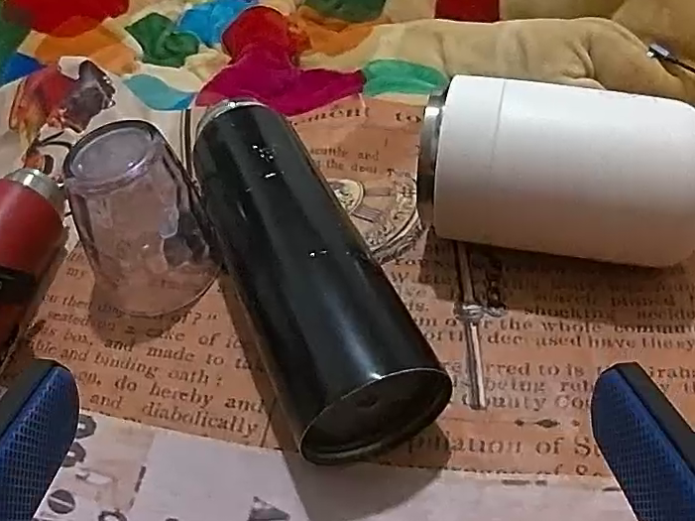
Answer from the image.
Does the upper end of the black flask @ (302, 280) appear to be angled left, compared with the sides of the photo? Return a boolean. true
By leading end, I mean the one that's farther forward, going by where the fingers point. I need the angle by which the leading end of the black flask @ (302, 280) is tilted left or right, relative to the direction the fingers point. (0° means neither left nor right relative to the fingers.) 24 deg left
